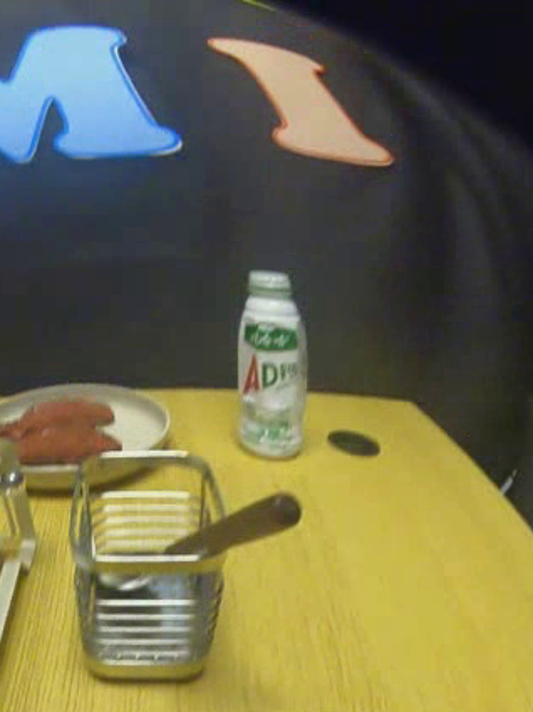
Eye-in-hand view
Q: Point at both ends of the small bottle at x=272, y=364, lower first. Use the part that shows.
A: x=269, y=458 and x=267, y=270
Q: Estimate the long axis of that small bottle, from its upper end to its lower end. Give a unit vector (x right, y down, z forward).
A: x=-0.05, y=0.98, z=0.22
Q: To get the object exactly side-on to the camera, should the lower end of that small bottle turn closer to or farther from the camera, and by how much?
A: turn it closer to the camera by 14 deg
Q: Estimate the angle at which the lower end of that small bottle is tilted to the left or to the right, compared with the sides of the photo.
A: 0 deg
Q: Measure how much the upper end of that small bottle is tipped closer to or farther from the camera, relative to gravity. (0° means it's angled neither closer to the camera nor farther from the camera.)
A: farther by 3 deg
